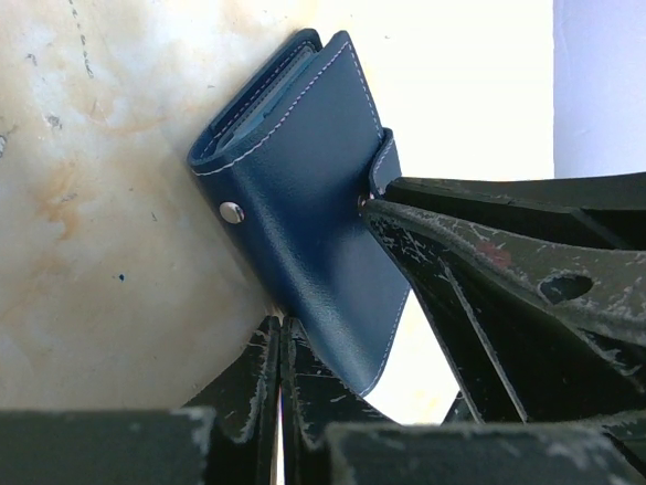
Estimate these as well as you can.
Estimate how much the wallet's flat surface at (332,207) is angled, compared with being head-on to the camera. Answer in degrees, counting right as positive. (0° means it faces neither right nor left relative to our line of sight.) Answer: 56
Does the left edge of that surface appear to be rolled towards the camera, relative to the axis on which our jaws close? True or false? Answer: True.
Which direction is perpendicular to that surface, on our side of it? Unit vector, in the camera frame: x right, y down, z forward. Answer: (0.82, 0.04, -0.58)
